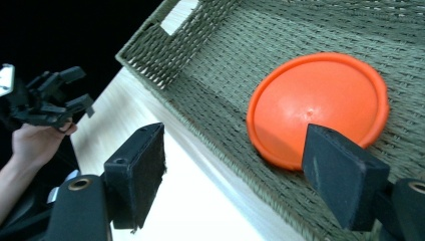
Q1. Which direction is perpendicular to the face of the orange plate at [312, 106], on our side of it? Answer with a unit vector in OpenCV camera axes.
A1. x=-0.51, y=-0.39, z=-0.77

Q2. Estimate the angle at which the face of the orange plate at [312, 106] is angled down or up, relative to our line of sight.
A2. Up by 26°

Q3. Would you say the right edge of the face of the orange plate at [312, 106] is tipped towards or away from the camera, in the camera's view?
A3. Towards

